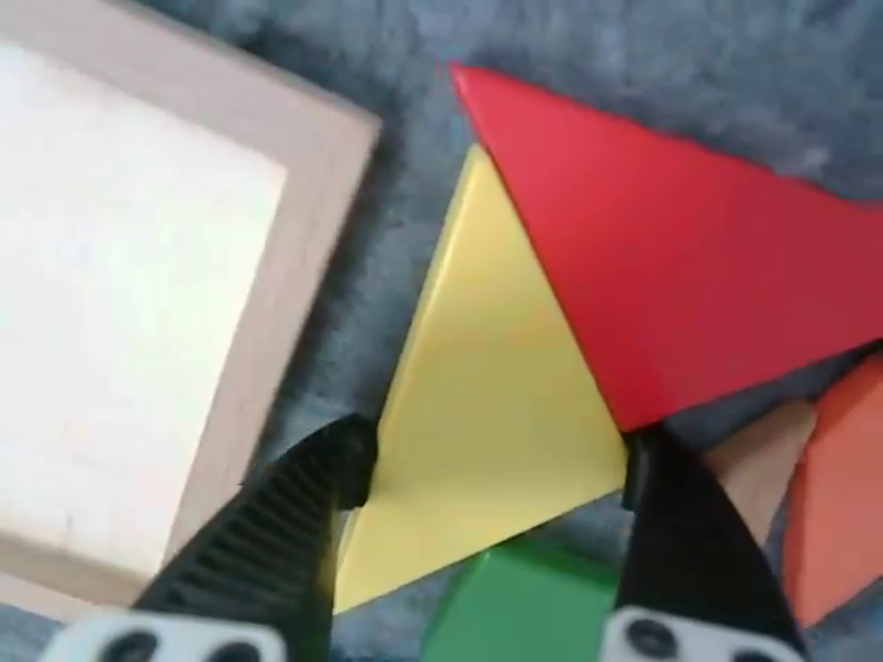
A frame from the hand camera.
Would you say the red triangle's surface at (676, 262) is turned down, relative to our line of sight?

Yes

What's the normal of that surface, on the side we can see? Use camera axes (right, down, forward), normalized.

(-0.04, 0.42, -0.91)

